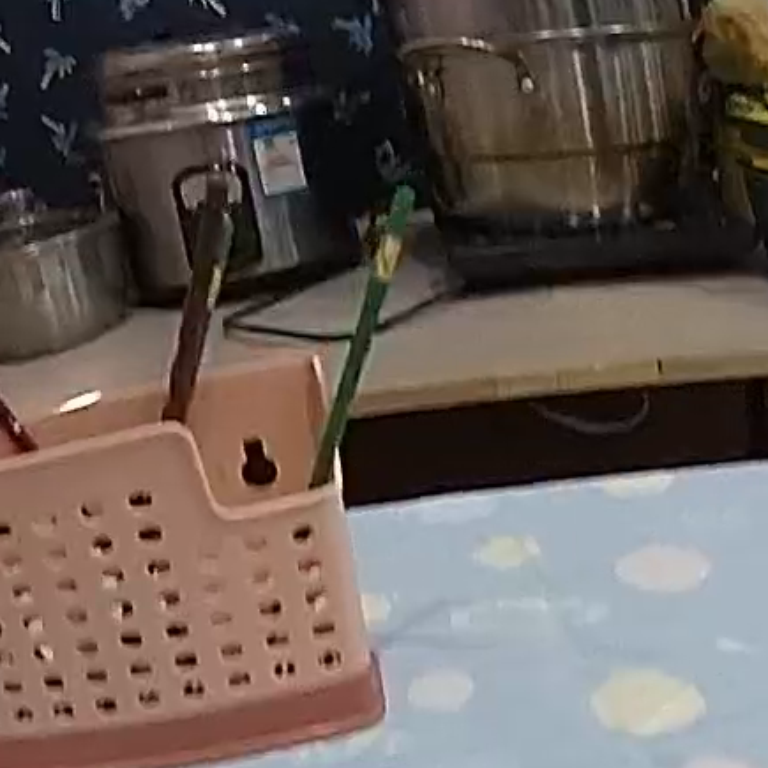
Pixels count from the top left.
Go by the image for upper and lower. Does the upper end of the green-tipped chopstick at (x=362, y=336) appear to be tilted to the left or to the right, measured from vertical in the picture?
To the right
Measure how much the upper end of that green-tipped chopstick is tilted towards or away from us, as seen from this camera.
0 degrees
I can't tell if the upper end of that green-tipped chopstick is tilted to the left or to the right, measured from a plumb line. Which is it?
To the right
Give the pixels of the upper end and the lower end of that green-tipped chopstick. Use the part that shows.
(x=406, y=186) and (x=316, y=487)
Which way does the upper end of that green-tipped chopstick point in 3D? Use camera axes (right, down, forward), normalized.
x=0.30, y=-0.95, z=-0.03
